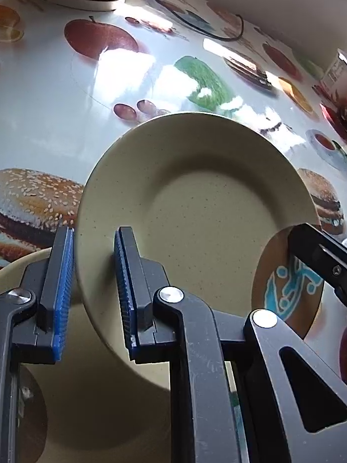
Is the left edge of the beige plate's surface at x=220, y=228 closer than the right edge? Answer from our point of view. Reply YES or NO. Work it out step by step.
Normal (right, down, forward): x=0.42, y=-0.19, z=-0.89
Result: YES
